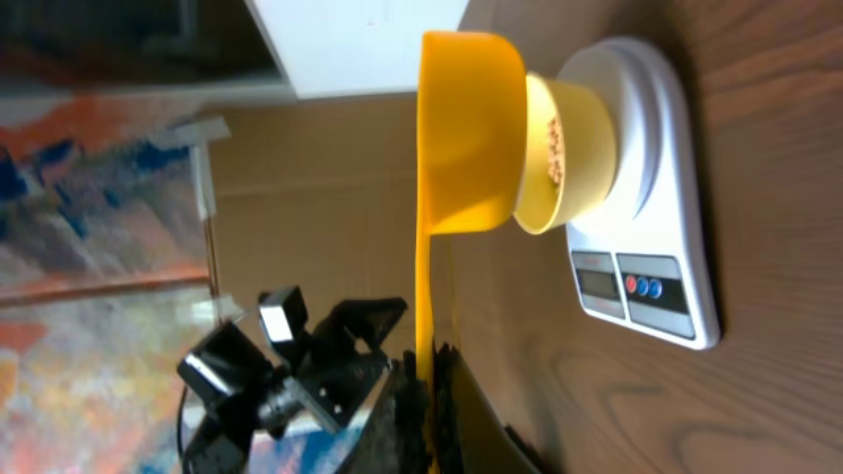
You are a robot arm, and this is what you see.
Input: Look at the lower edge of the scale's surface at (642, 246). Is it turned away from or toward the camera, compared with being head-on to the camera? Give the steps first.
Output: Normal (right, down, forward): [-0.96, 0.24, -0.13]
Result: Away from the camera.
